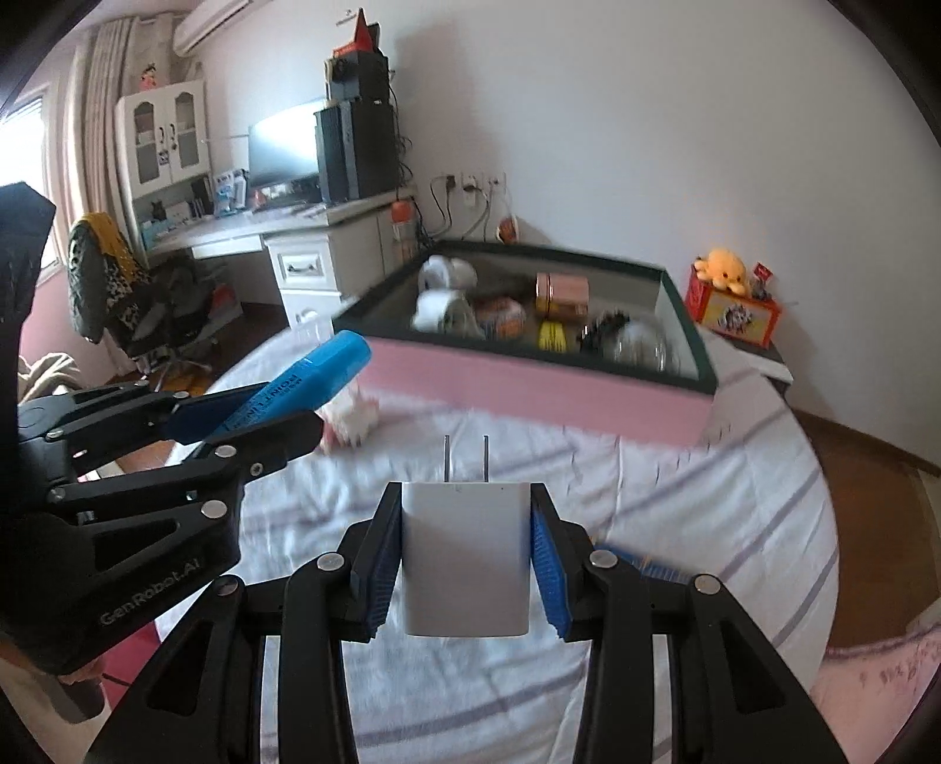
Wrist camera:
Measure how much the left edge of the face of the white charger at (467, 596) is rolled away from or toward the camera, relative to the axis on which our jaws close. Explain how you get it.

Normal (right, down, forward): x=-0.07, y=-0.13, z=-0.99
Line between the fingertips: x=1.00, y=0.00, z=0.02
Result: away by 5 degrees

